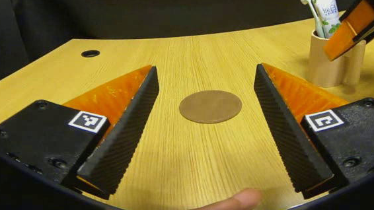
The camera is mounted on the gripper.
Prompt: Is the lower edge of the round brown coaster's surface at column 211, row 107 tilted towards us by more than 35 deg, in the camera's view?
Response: Yes.

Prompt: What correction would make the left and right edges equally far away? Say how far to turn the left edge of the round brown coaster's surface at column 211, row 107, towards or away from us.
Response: Turn it 5 deg towards us.

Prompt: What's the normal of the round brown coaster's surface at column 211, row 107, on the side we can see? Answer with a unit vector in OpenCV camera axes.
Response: x=-0.11, y=-0.75, z=-0.66

